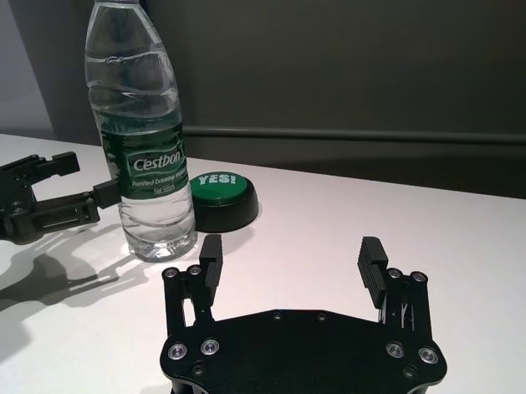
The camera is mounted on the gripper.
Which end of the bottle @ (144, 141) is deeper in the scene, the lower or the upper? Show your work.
Ends: upper (116, 0); lower (167, 260)
Axis, lower to upper (right, down, forward): (0.00, -0.87, -0.50)
Result: the lower end
